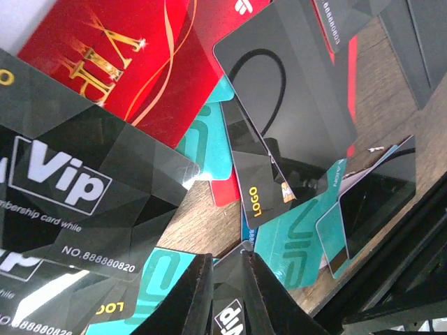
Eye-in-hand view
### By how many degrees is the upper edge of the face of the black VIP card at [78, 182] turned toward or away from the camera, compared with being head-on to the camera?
17° toward the camera

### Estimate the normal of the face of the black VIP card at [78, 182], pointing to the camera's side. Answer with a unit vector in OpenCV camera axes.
[0.46, 0.25, -0.85]

